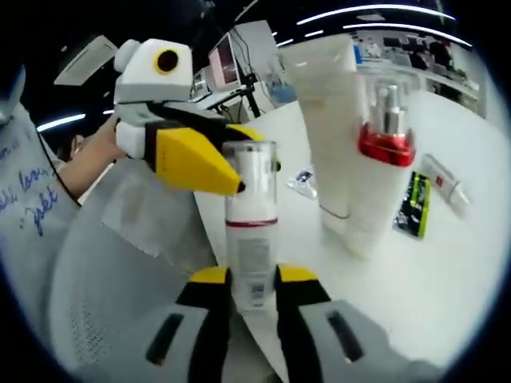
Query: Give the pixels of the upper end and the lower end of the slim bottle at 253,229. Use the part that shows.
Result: 256,140 and 250,318
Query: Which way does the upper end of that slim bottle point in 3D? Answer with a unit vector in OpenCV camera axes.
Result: (0.04, -0.98, -0.20)
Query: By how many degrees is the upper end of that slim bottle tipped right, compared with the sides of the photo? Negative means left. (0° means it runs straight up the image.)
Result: 2
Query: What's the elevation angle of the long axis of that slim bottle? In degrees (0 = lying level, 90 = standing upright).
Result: 54°.
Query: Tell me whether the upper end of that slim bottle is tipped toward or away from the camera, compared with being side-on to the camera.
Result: Toward.
